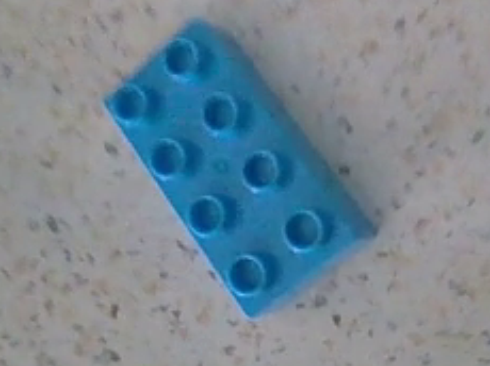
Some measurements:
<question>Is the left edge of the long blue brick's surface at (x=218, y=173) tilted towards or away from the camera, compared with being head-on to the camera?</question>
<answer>Away from the camera.</answer>
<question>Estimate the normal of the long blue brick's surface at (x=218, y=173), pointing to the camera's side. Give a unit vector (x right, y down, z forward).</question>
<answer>(-0.34, -0.09, -0.94)</answer>
